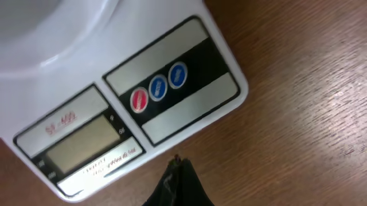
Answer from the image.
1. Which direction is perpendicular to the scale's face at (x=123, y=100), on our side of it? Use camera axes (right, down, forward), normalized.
x=0.02, y=0.23, z=-0.97
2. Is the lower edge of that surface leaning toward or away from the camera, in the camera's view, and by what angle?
Away by 13 deg
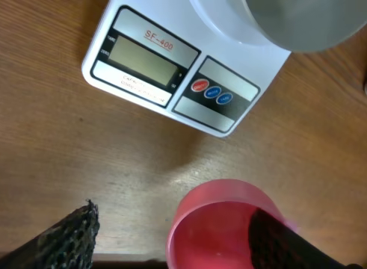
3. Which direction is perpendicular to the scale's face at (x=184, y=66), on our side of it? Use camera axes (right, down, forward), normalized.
x=0.29, y=0.57, z=-0.77
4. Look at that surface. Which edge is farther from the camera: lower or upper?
Lower
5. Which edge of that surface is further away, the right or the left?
Right
